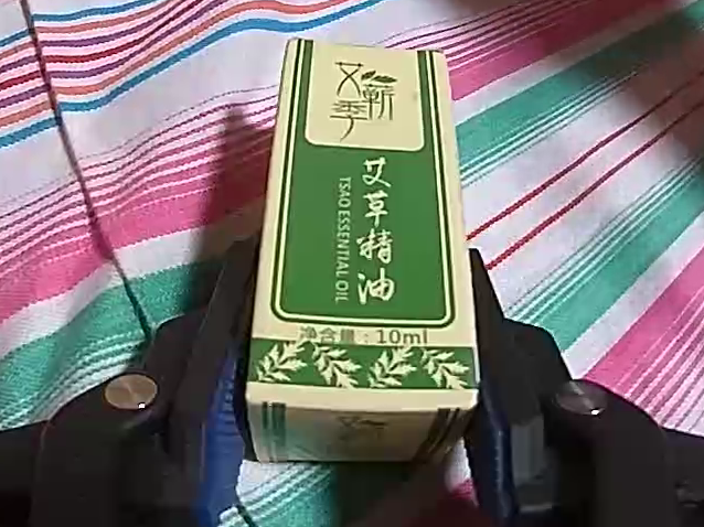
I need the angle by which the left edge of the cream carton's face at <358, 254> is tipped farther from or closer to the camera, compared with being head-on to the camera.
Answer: 3° closer to the camera
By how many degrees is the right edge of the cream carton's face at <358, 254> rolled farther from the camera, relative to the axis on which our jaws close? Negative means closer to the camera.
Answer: 1
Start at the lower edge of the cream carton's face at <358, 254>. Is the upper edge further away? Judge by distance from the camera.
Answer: Yes
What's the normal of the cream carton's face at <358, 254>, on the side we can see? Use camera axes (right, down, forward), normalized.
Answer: [0.03, -0.48, -0.87]
